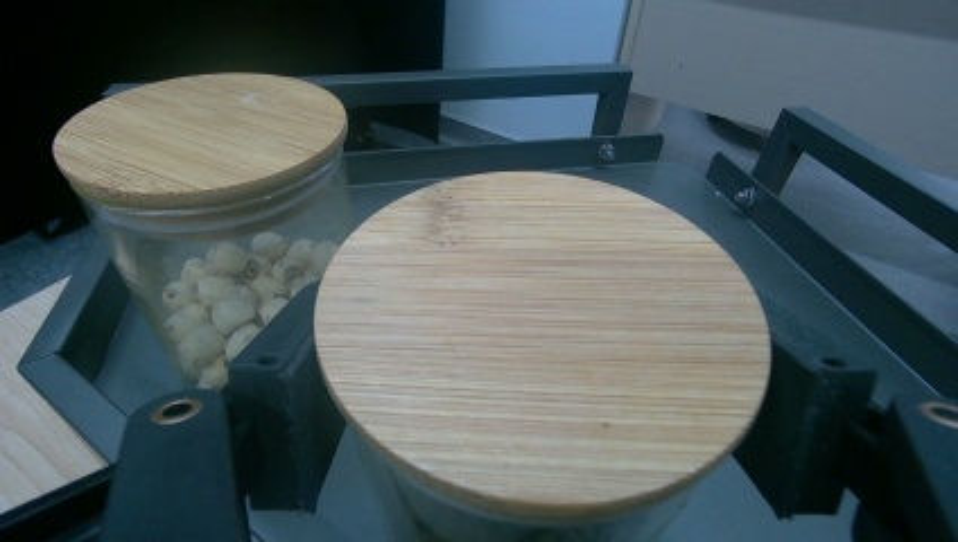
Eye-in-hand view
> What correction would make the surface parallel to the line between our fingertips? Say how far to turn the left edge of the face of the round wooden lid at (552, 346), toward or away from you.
0°
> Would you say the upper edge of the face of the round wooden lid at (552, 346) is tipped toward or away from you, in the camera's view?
Away from me
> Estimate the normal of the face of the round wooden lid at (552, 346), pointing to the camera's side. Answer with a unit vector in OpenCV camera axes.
x=0.01, y=-0.71, z=-0.70
